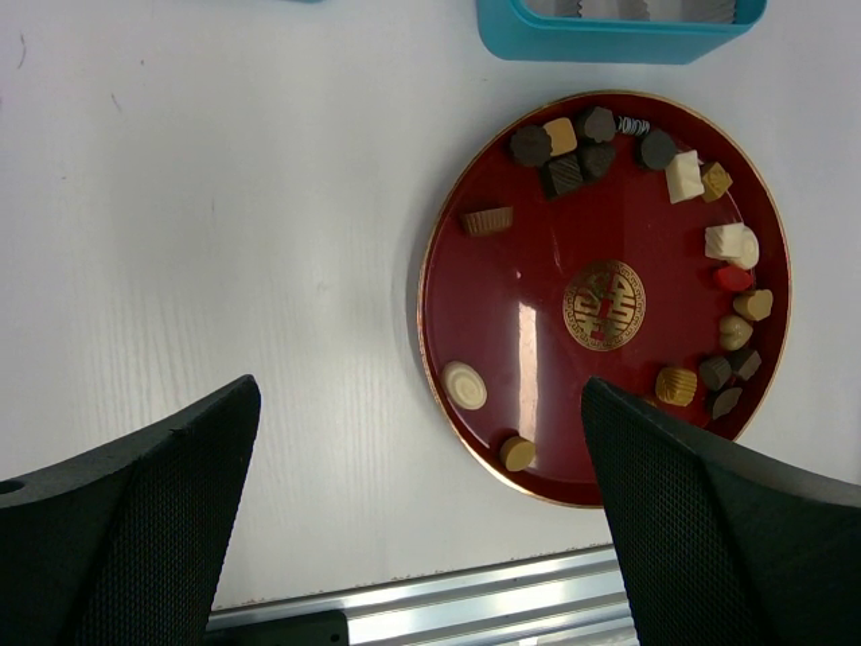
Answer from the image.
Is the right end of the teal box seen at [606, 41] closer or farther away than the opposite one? Farther away
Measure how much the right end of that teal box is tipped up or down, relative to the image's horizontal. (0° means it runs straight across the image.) 2 degrees down
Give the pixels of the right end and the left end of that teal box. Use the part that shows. [754, 46] and [474, 37]
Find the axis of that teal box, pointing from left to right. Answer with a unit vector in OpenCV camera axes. [0.98, -0.09, 0.20]
